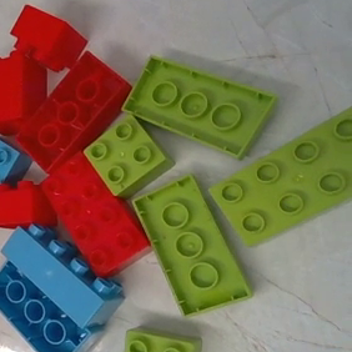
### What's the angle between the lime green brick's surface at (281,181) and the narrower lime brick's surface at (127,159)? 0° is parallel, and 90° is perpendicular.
1 degree

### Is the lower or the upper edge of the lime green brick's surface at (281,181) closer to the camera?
Lower

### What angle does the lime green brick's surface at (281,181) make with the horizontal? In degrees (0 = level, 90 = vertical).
1 degree

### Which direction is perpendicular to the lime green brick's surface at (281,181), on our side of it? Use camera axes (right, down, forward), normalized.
(-0.23, -0.16, -0.96)

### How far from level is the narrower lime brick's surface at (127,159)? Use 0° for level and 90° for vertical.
1 degree

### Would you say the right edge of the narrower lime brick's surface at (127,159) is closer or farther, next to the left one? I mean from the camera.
Closer

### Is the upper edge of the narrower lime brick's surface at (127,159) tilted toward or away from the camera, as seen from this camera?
Away

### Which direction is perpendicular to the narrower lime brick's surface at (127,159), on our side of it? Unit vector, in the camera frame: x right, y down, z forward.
(-0.24, -0.16, -0.96)

